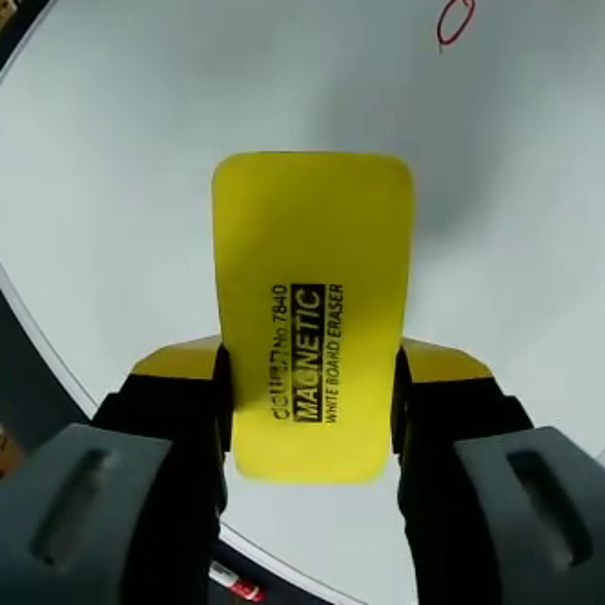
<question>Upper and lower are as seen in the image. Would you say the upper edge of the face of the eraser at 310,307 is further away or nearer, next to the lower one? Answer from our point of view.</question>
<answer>nearer</answer>
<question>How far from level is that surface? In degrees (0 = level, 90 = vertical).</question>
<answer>14°</answer>
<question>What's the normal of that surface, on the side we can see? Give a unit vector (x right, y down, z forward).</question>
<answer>x=-0.02, y=0.33, z=-0.94</answer>
